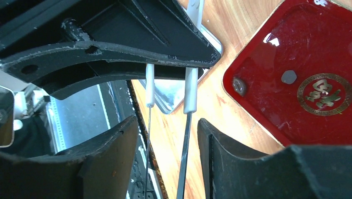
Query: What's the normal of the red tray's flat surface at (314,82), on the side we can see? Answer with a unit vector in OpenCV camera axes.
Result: x=-0.58, y=0.07, z=-0.81
